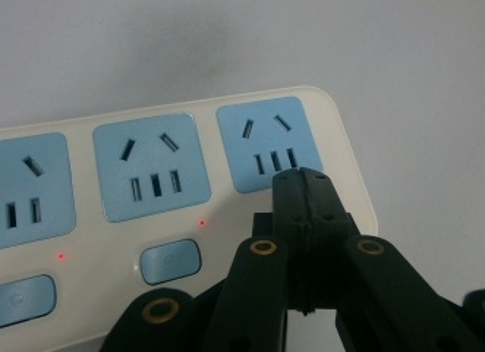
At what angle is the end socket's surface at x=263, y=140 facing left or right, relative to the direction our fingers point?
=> 14 degrees right
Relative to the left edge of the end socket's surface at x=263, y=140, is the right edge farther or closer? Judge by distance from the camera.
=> farther
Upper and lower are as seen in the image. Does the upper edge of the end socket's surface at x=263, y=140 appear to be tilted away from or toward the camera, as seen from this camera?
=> away
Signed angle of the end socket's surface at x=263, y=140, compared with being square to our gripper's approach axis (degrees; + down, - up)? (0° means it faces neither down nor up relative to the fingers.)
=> -36
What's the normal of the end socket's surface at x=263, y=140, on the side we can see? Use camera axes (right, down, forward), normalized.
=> [0.12, -0.30, -0.94]
